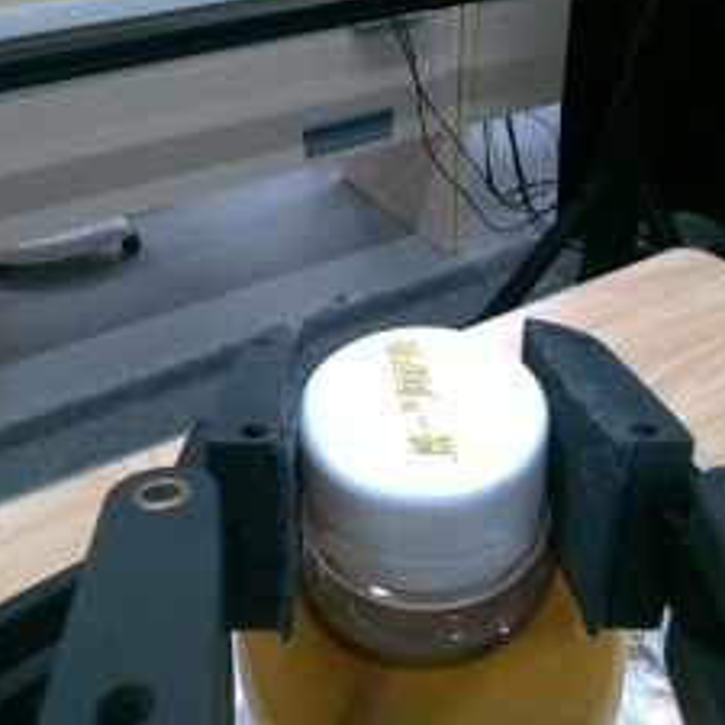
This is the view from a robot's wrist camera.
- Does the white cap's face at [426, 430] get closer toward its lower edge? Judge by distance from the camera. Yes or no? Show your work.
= Normal (right, down, forward): [0.00, -0.79, -0.61]
Result: yes
